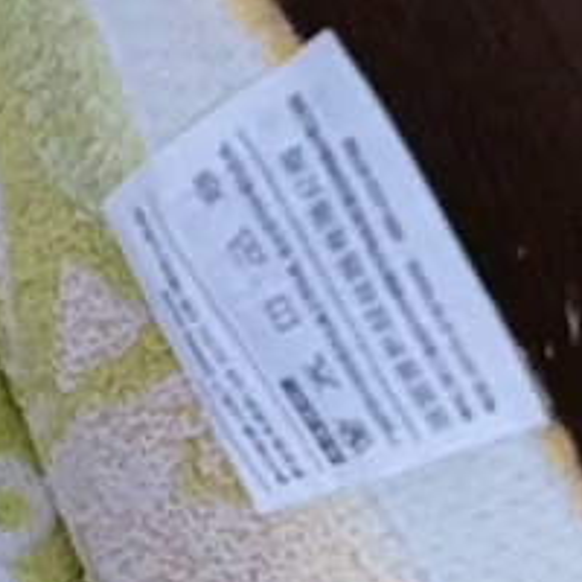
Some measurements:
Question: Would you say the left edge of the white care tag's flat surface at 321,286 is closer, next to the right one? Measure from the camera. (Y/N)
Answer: N

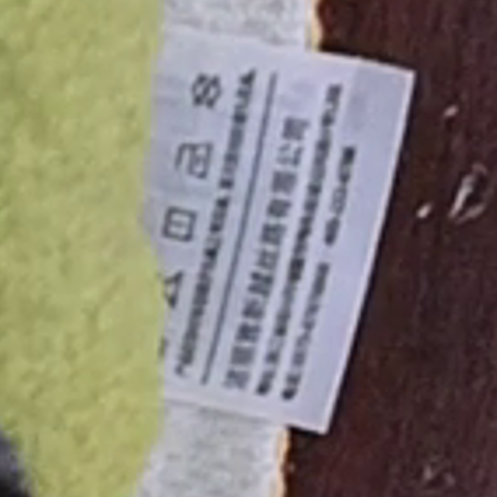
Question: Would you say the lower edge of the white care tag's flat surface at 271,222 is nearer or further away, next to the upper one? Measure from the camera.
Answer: Further away

